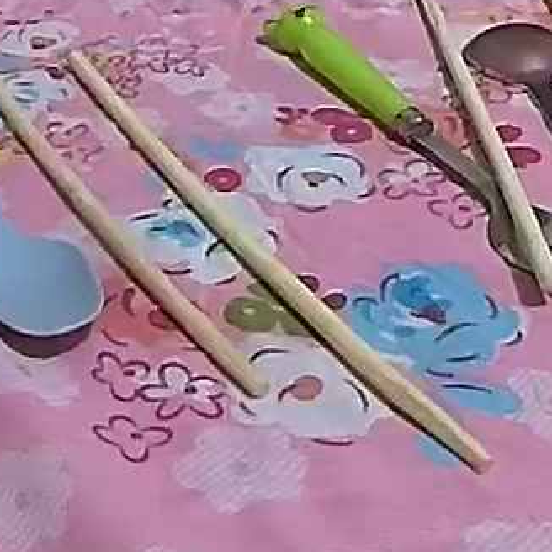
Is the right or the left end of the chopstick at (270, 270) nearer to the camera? the right end
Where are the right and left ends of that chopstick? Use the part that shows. (483, 470) and (67, 57)
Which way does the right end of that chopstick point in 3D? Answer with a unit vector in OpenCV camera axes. [0.52, 0.53, -0.67]
